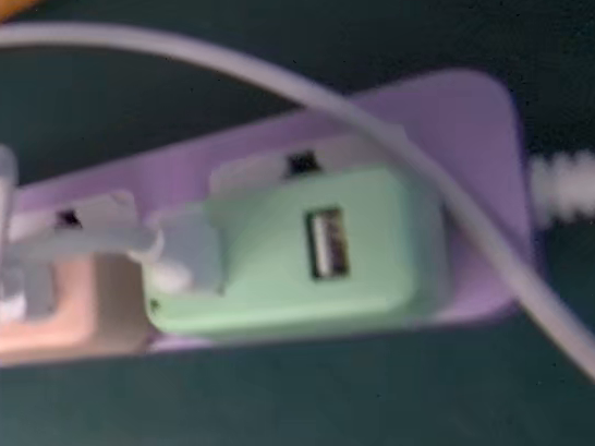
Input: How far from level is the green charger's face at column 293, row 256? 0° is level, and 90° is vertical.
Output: 4 degrees.
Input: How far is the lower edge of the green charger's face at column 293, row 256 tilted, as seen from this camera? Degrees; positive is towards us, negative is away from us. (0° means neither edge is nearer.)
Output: 3
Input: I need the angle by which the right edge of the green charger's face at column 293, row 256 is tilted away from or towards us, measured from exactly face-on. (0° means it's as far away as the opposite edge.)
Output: 6 degrees towards.
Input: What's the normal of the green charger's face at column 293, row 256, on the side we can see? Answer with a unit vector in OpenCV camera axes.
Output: (-0.10, -0.08, -0.99)
